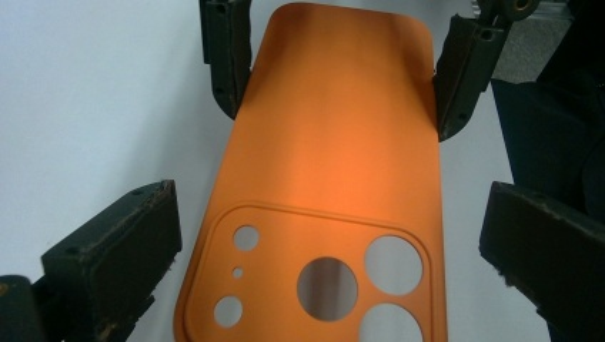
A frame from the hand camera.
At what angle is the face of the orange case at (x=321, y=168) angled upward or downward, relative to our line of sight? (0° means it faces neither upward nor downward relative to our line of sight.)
Up by 30°.
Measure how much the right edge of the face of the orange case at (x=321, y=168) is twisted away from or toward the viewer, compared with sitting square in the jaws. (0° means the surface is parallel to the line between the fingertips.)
Away by 3°.
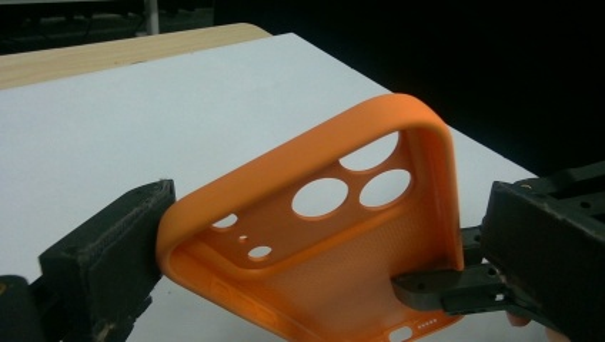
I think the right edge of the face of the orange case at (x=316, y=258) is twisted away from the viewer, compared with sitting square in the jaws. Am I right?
Yes.
